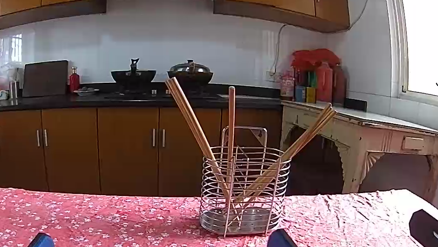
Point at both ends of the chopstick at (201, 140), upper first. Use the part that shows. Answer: (169, 78) and (232, 202)
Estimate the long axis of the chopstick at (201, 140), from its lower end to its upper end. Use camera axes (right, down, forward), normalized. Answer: (-0.41, -0.87, -0.28)
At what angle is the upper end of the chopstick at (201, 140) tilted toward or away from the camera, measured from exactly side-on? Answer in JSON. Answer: {"direction": "toward", "degrees": 19}
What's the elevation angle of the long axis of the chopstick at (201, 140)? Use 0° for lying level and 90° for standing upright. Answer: 60 degrees.
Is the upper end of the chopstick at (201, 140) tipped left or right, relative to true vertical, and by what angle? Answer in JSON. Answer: {"direction": "left", "degrees": 29}
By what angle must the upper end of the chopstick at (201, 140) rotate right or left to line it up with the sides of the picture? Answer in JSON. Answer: {"turn": "right", "degrees": 27}
